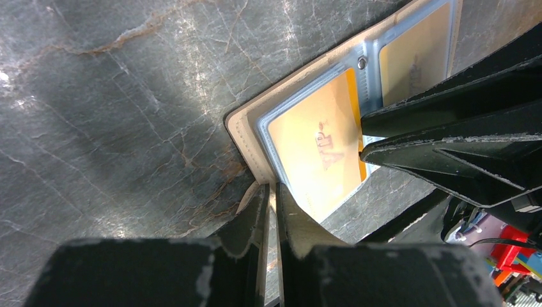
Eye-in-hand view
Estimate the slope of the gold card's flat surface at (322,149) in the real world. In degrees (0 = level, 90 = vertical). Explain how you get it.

Normal (right, down, forward): [0.52, 0.41, -0.75]
Up: [0.52, 0.44, -0.73]
Result: 2 degrees.

